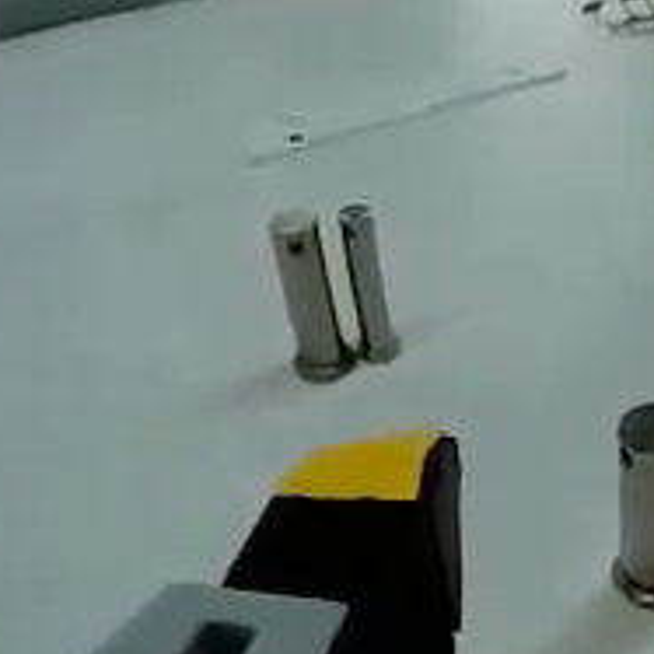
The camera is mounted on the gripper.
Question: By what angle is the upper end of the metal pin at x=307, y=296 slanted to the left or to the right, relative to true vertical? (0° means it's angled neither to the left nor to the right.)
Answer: 0°

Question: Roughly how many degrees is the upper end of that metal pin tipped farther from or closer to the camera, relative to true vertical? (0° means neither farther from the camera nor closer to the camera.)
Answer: 0°

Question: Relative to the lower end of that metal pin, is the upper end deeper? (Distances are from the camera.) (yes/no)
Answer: No

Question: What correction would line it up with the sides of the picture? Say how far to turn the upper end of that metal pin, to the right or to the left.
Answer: Turn it 12° right

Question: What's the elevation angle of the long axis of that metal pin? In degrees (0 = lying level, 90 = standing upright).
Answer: 90°

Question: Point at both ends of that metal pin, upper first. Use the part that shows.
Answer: x=291, y=211 and x=328, y=380

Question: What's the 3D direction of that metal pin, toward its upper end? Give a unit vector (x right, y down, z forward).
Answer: [-0.17, -0.80, -0.57]

